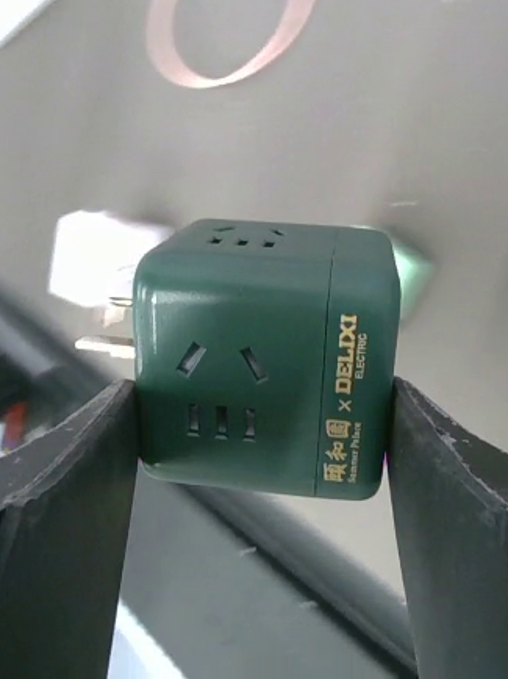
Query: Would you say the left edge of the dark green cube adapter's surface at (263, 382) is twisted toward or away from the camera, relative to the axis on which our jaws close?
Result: away
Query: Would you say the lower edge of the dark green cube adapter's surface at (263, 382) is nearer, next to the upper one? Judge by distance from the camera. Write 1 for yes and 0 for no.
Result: 0
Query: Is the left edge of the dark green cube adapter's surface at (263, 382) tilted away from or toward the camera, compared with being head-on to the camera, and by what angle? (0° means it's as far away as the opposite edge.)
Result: 10° away
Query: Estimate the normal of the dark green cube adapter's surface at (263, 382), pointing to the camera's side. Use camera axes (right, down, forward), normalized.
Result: x=-0.18, y=0.28, z=-0.94
